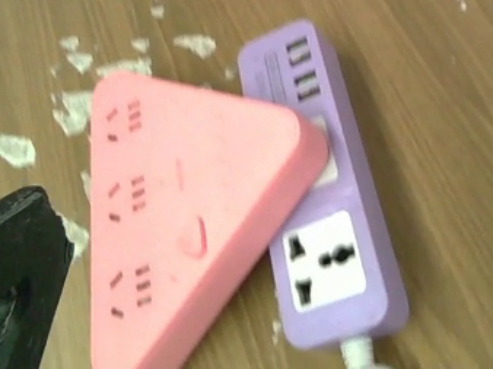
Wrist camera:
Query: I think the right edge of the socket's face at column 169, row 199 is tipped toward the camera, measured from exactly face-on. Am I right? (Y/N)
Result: Y
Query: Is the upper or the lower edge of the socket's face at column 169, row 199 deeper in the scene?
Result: upper
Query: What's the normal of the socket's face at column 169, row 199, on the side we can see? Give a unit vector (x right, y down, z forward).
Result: [-0.50, -0.23, -0.84]
